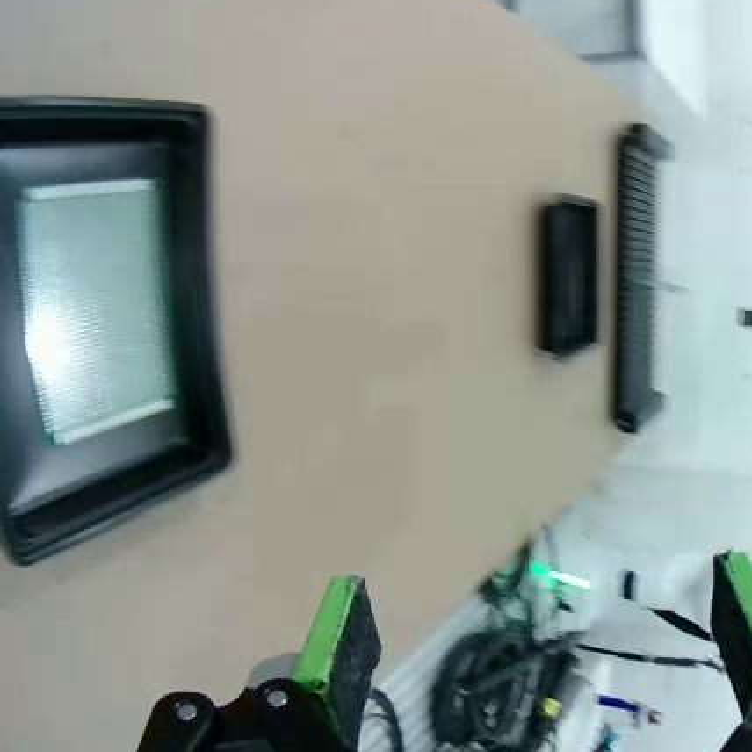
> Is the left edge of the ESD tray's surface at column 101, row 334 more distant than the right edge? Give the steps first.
Normal (right, down, forward): [0.77, 0.07, -0.63]
Result: No.
